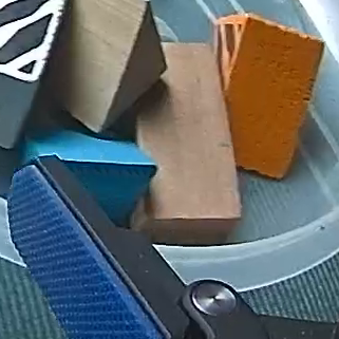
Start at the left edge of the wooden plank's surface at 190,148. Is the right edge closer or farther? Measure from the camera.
Farther.
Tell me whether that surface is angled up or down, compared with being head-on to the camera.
Up.
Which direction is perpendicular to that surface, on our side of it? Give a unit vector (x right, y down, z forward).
x=0.27, y=-0.53, z=-0.80
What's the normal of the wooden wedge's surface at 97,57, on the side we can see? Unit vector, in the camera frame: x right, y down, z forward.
x=-0.52, y=0.06, z=-0.85
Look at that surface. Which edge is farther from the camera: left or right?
The left edge.
